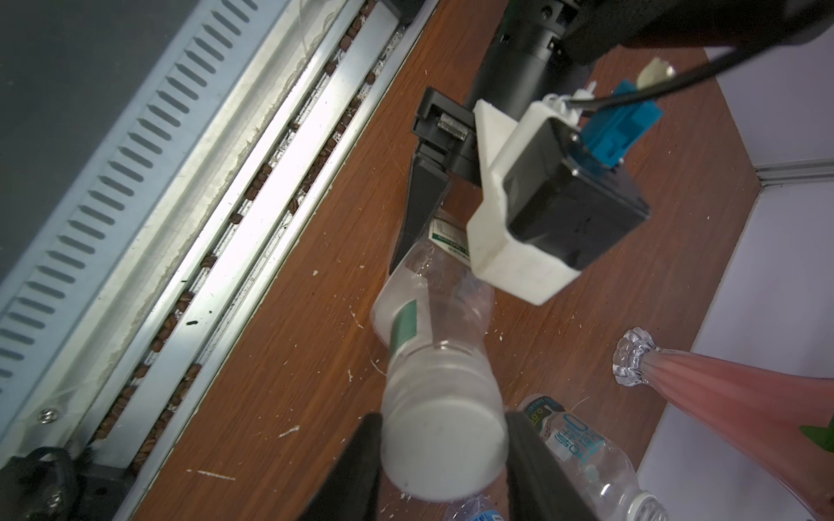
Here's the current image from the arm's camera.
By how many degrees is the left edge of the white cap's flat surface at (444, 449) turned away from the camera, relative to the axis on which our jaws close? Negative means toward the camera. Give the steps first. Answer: Normal (right, down, forward): [-0.01, 0.16, -0.99]
Line between the fingertips: [1.00, 0.01, -0.05]
Result: -3
